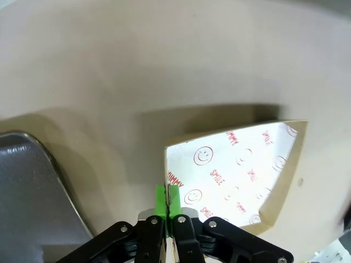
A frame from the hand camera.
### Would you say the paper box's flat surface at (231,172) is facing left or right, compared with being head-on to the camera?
right

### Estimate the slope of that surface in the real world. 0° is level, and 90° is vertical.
2 degrees

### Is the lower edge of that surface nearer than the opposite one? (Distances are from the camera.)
no

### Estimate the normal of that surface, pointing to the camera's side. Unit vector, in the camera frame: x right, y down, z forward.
[0.17, 0.36, -0.92]

